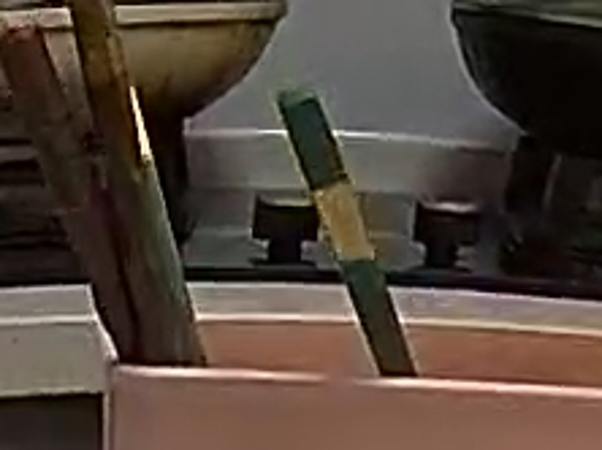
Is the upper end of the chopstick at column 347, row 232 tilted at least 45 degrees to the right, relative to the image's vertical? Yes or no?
no
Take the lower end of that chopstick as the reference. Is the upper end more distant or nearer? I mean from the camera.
nearer
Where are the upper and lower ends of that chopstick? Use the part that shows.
column 293, row 87 and column 400, row 379
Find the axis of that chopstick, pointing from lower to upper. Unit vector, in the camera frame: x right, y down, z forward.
(-0.30, -0.82, -0.49)
